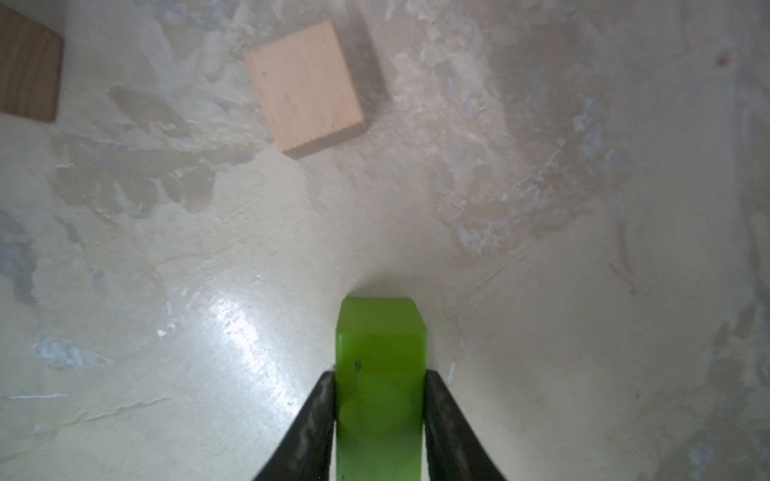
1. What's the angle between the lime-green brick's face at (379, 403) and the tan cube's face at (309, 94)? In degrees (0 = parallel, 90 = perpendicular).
4°
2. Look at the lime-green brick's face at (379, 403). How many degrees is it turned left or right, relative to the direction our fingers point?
right by 4°
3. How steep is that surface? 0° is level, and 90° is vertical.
4°
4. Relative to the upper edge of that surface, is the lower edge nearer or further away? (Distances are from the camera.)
further away
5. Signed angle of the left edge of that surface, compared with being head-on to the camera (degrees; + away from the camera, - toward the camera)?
-5
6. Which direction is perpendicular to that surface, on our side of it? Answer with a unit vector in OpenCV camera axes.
(0.10, 0.09, -0.99)
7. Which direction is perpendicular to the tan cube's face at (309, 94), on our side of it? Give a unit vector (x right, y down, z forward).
(0.06, 0.16, -0.99)
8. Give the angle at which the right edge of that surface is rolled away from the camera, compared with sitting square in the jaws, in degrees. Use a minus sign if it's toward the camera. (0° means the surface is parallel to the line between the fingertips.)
2
